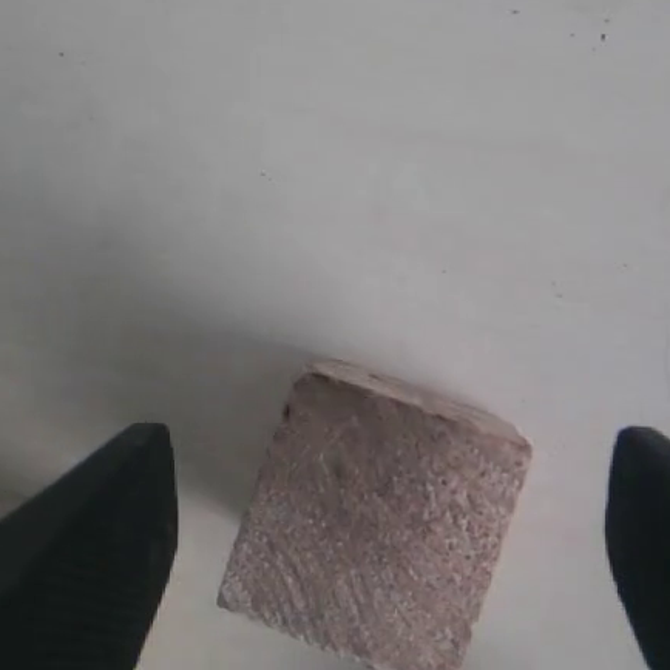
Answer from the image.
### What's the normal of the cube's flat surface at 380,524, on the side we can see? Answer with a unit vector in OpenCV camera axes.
x=-0.13, y=0.03, z=-0.99

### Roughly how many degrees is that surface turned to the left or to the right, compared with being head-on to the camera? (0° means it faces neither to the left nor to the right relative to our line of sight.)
4° left.

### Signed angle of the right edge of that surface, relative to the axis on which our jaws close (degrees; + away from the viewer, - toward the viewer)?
-4

